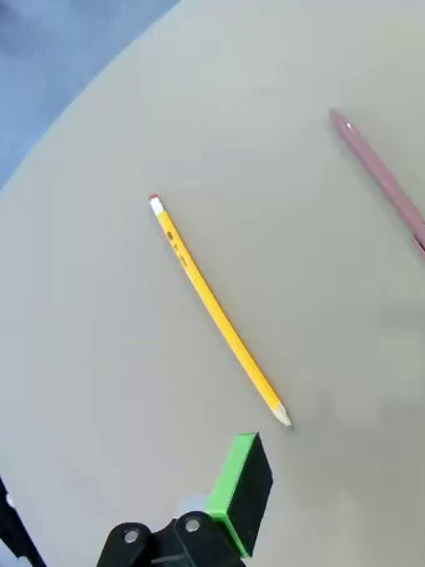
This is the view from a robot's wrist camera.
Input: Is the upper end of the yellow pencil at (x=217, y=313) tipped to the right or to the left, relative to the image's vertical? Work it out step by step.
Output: Ends: upper (x=151, y=195); lower (x=290, y=426)
Result: To the left
